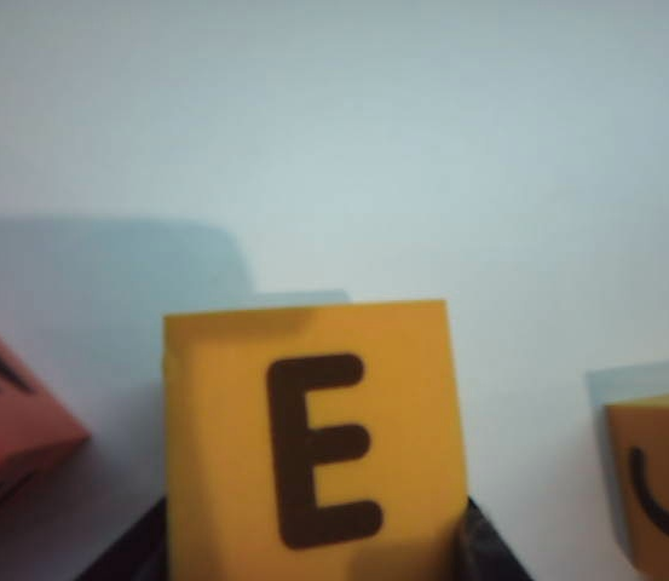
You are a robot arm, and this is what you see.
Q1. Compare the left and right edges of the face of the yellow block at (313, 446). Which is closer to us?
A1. left

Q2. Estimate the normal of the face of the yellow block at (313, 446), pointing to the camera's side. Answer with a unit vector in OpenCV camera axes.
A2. x=0.18, y=-0.20, z=-0.96

